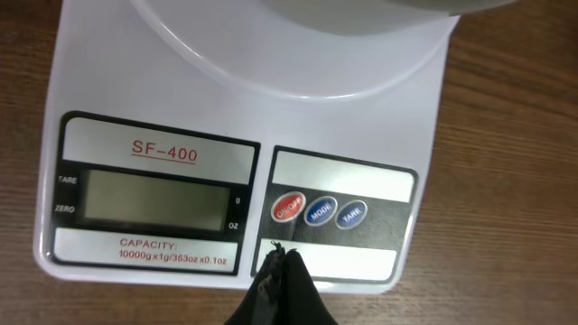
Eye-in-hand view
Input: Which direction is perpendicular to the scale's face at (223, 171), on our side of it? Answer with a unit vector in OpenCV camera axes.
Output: (0.23, 0.13, -0.97)
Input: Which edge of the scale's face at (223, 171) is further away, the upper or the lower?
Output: Lower.
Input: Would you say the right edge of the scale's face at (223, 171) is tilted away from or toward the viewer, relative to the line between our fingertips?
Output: Away.
